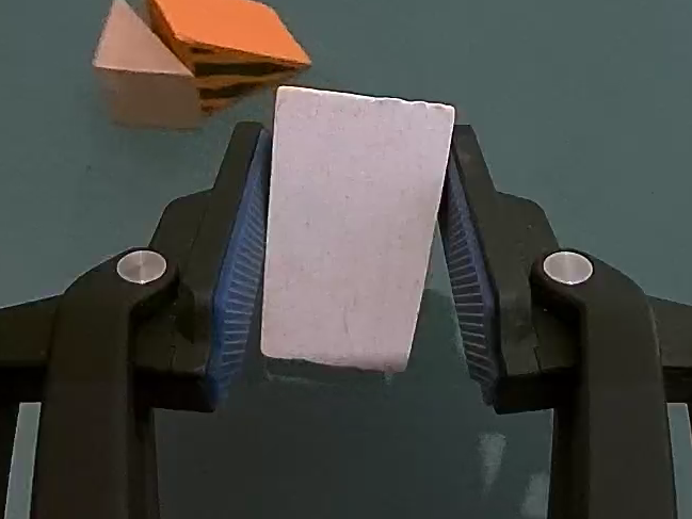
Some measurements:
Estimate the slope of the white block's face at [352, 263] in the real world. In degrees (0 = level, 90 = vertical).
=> 55 degrees
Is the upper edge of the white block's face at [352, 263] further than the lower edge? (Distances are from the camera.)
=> No
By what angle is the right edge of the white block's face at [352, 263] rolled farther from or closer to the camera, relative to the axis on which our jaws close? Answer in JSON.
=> {"direction": "closer", "degrees": 3}
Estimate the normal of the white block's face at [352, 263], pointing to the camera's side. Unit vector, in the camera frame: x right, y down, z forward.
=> [-0.04, 0.57, -0.82]
